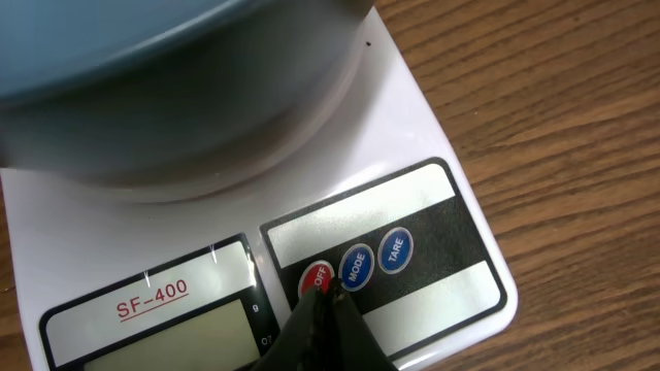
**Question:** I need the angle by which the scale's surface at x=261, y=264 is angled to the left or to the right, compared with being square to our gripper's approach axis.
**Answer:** Right by 2°.

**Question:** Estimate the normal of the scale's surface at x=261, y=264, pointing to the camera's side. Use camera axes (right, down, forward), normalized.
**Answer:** [0.03, -0.19, -0.98]

